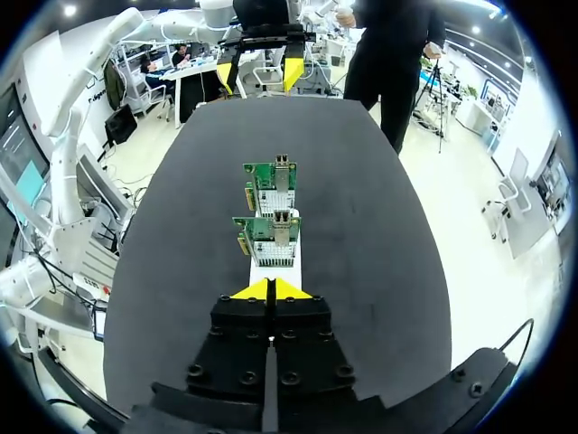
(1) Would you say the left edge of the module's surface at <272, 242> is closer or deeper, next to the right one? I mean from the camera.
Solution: Deeper.
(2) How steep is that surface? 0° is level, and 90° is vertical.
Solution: 90°.
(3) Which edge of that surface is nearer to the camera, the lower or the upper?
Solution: Upper.
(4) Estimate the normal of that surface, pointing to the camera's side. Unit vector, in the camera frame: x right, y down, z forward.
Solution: [-0.14, 0.84, -0.52]
